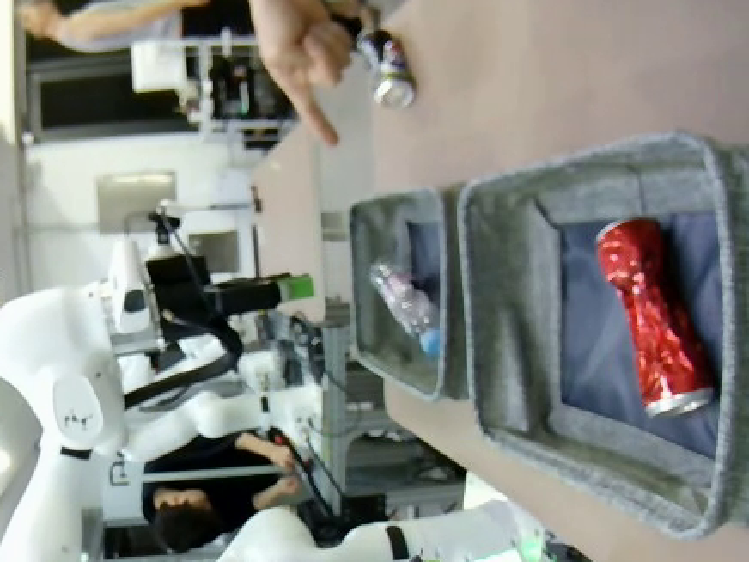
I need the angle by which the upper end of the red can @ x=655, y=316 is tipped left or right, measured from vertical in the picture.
Left by 18°.

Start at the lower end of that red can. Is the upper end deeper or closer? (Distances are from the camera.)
Deeper.

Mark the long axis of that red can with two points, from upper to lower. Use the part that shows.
x=619, y=221 and x=684, y=413

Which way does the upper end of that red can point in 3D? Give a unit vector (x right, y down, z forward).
(-0.23, -0.89, 0.39)

